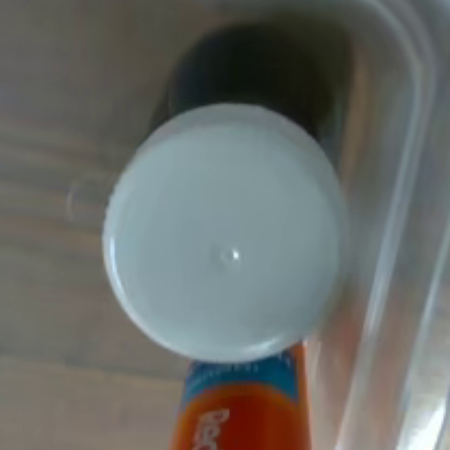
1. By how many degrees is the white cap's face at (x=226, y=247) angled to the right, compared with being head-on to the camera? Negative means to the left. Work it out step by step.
Normal (right, down, forward): x=-0.06, y=0.23, z=-0.97
Result: -3
